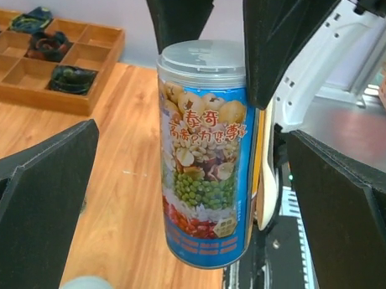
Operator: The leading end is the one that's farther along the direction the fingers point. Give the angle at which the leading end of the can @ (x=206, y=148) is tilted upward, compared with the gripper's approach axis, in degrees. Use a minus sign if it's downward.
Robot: 63
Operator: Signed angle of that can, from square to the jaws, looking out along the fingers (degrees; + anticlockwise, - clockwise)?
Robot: 4
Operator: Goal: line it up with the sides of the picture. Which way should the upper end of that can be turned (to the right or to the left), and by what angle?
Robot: turn it 2 deg right
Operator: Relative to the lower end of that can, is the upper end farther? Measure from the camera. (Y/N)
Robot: N
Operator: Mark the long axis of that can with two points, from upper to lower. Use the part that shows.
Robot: (x=203, y=40) and (x=209, y=268)
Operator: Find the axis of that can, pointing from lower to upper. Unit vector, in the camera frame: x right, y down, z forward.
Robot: [-0.04, -0.85, -0.53]
